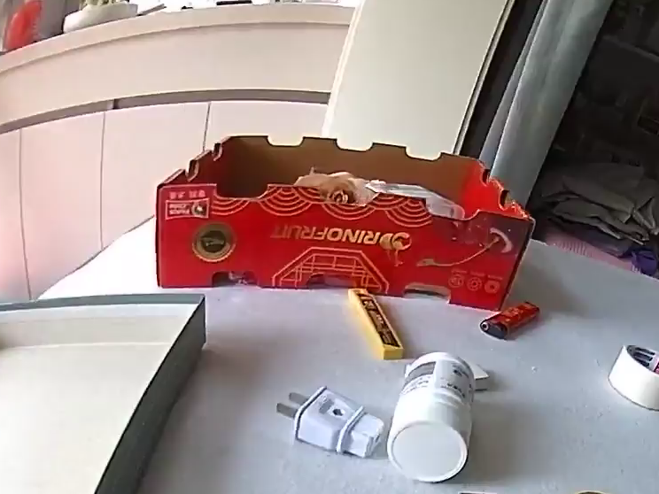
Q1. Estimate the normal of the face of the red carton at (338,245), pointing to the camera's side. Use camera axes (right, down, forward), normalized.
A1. x=-0.12, y=0.36, z=-0.93

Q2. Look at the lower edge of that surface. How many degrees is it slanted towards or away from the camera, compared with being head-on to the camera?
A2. away by 21°

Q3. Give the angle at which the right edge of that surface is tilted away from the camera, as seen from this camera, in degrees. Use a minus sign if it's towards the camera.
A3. -7

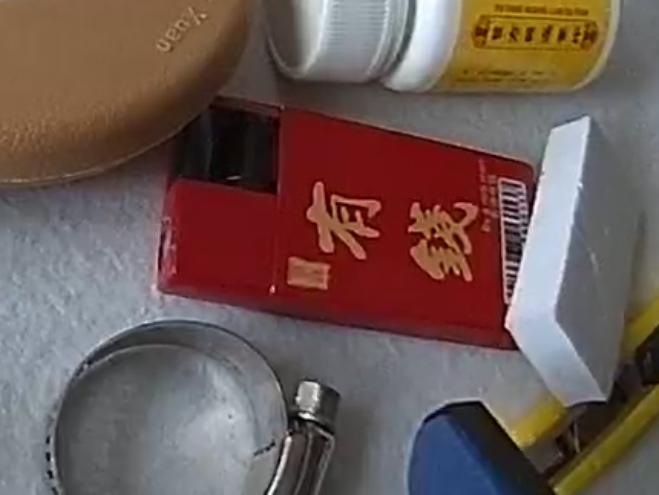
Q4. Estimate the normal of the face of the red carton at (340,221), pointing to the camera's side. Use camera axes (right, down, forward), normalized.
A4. x=0.40, y=-0.34, z=-0.85

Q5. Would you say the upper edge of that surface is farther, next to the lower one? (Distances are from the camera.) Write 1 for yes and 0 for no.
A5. 1

